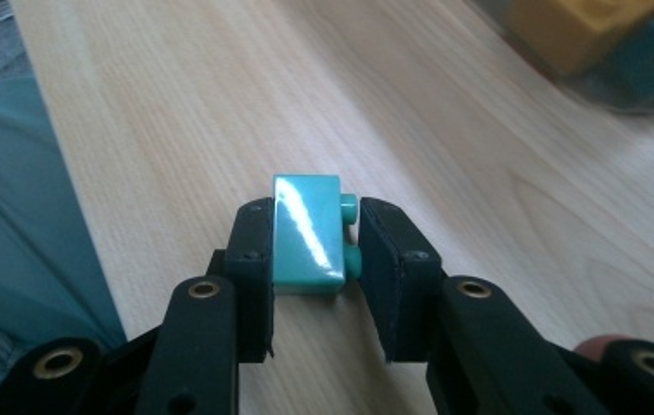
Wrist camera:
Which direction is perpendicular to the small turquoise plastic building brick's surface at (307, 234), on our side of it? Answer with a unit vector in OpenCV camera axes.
[0.09, -0.44, -0.89]
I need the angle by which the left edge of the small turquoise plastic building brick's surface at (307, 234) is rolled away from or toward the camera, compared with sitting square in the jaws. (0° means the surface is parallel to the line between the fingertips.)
away from the camera by 1 degree
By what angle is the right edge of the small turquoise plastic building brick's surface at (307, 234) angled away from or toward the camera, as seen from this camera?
away from the camera by 3 degrees
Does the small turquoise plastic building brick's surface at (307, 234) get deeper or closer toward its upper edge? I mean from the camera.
deeper
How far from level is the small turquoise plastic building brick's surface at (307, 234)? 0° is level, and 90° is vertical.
6 degrees
